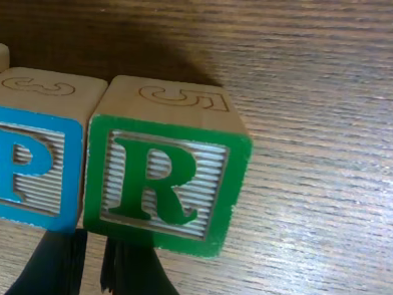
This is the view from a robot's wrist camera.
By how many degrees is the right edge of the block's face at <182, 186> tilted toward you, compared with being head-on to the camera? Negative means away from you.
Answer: -5
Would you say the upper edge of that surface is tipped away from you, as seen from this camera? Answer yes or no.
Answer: No
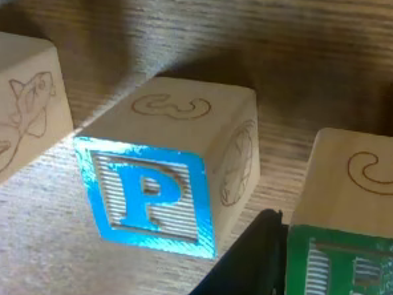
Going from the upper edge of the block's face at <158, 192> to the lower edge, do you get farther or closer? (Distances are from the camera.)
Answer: Farther
